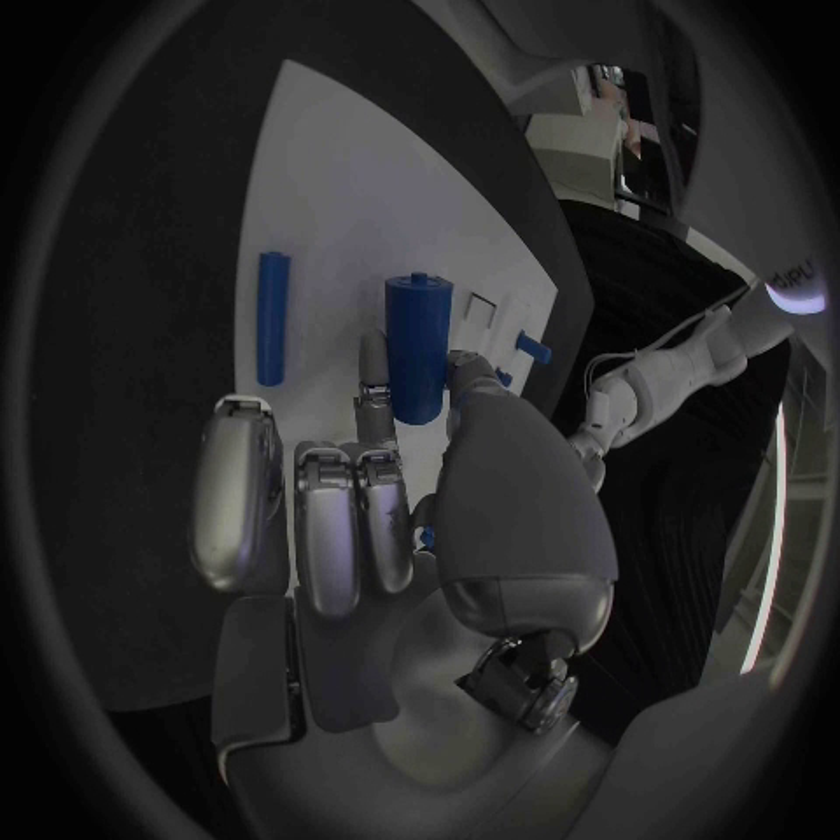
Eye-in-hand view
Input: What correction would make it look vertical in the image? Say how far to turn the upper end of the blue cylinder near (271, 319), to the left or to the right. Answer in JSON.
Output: {"turn": "left", "degrees": 2}
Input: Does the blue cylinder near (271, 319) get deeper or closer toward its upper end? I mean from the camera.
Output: closer
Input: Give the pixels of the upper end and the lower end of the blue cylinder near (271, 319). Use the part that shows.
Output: (276, 252) and (270, 386)
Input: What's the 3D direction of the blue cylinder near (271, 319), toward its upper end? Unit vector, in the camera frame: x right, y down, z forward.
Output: x=0.21, y=-0.89, z=-0.41
